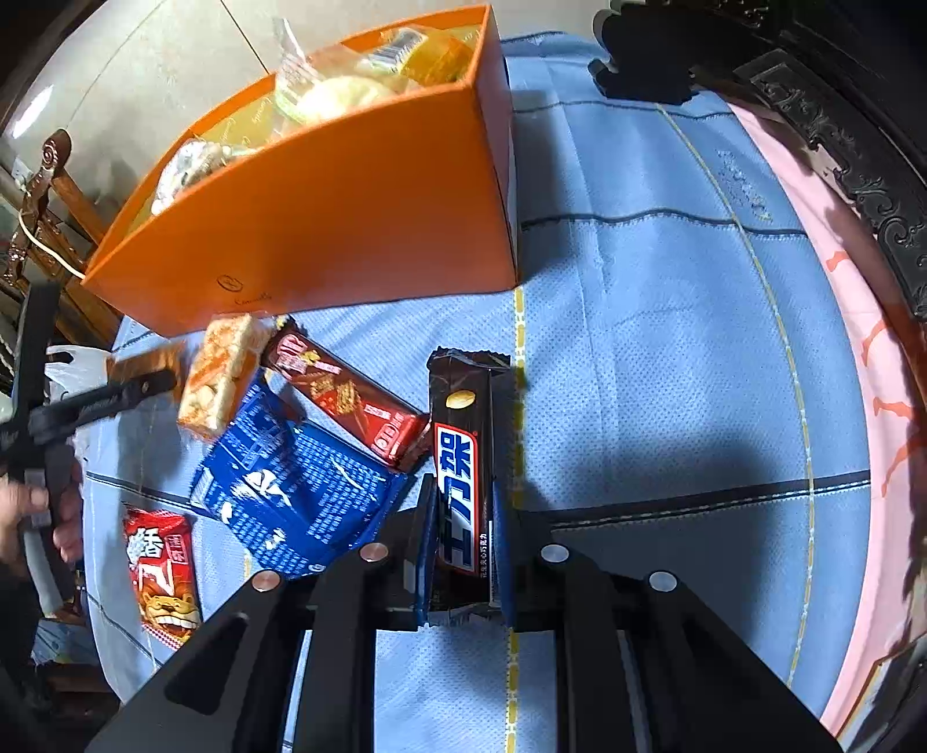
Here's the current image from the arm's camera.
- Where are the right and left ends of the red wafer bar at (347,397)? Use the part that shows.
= (425,453) and (271,338)
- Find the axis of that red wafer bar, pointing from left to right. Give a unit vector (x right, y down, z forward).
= (0.81, 0.46, -0.37)
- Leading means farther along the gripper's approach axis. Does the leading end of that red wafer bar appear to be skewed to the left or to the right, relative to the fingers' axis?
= To the left
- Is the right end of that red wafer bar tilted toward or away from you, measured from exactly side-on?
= Toward me
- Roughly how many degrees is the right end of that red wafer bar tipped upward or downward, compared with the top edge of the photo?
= 37° downward
